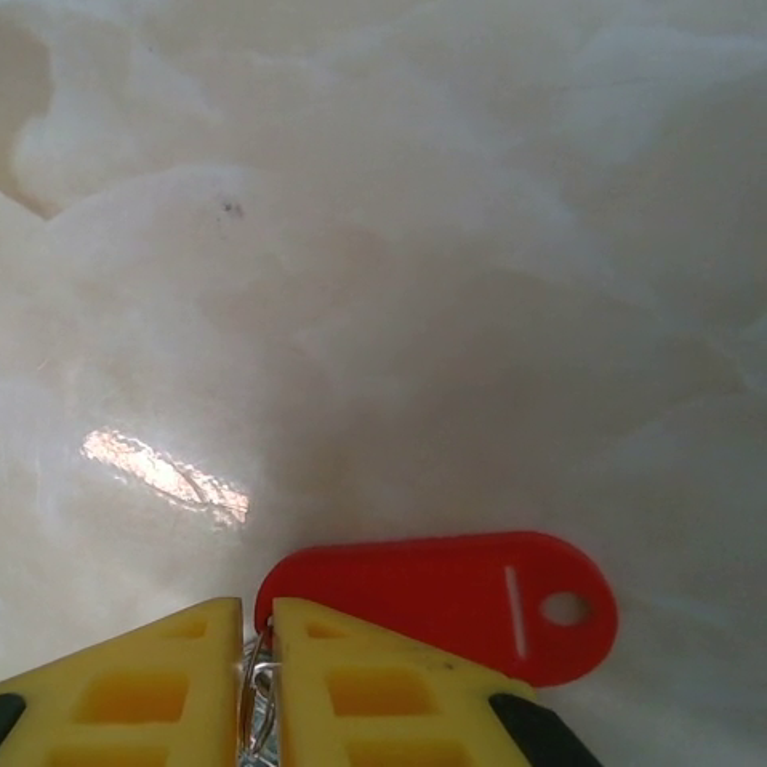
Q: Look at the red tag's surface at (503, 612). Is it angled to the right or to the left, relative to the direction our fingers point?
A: left
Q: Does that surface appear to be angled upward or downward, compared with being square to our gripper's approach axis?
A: up
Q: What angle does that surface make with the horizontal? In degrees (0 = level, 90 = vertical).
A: 3 degrees
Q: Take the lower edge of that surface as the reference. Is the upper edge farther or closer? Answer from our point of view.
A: closer
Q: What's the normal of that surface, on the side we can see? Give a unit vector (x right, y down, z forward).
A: [-0.09, 0.20, -0.98]
